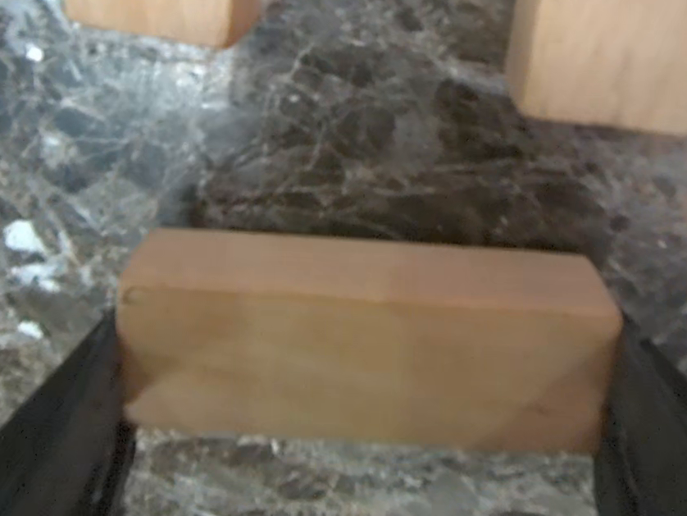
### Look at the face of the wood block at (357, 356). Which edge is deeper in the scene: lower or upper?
The lower edge

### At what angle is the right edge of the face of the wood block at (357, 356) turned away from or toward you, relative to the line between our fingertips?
1° toward me

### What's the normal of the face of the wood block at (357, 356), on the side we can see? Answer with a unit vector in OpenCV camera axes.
[-0.05, 0.55, -0.84]

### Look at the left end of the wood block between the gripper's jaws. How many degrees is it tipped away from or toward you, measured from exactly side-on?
3° toward me

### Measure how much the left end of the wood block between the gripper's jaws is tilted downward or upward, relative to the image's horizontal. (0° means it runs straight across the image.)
4° upward

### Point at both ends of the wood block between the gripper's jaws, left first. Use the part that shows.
(110, 324) and (627, 364)

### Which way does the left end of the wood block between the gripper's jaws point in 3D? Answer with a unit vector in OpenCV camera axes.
[-1.00, -0.07, 0.00]

